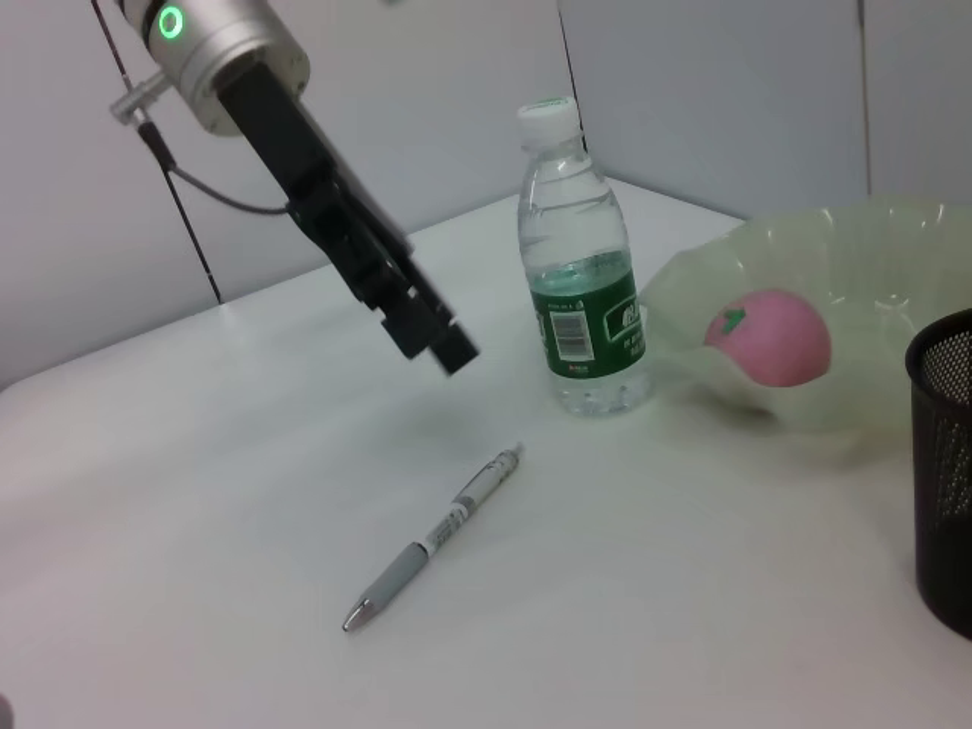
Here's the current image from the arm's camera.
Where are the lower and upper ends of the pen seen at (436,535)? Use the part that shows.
(346,631) and (522,445)
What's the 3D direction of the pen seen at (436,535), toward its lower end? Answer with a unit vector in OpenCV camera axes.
(-0.54, 0.49, -0.68)
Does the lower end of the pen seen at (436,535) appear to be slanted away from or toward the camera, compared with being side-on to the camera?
Toward
